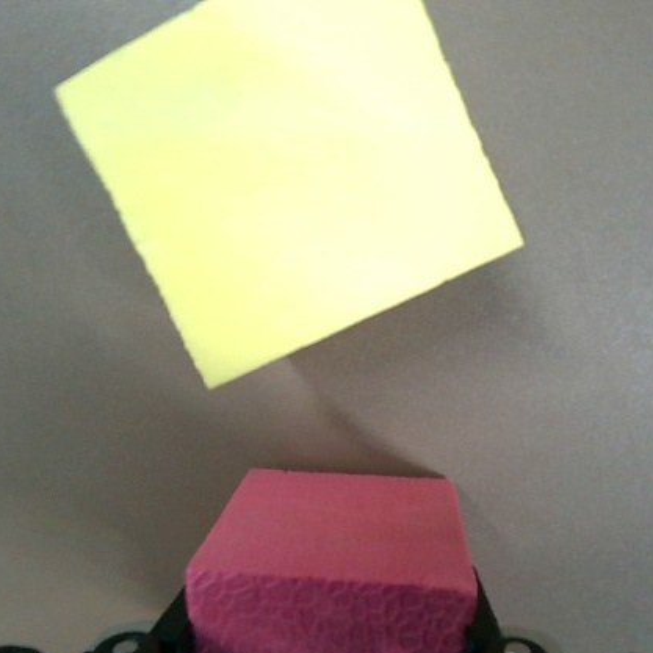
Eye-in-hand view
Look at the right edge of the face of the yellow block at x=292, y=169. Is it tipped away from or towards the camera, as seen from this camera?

towards

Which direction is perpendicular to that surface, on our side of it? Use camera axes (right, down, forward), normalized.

[-0.13, 0.13, -0.98]

